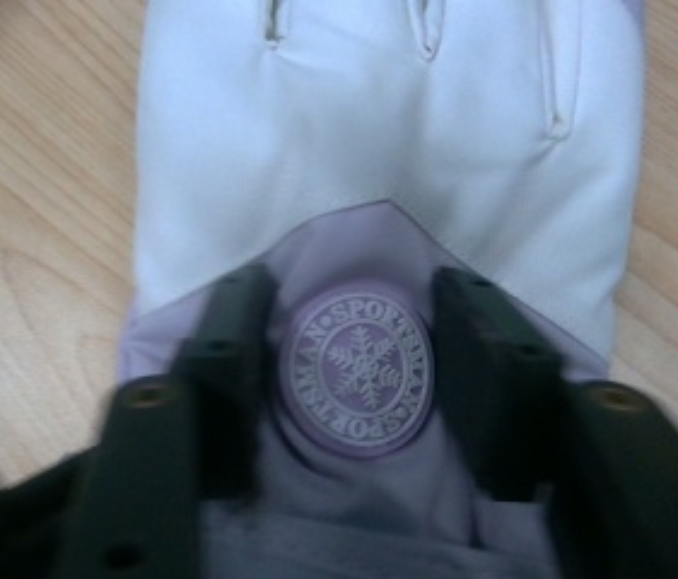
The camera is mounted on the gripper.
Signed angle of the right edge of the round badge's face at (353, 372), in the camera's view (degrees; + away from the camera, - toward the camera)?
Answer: 12
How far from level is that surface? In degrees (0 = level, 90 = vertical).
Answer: 8 degrees
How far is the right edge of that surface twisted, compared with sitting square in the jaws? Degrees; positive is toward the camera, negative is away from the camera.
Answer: -6
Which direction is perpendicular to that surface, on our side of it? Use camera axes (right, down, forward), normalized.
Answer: x=0.18, y=-0.23, z=-0.95
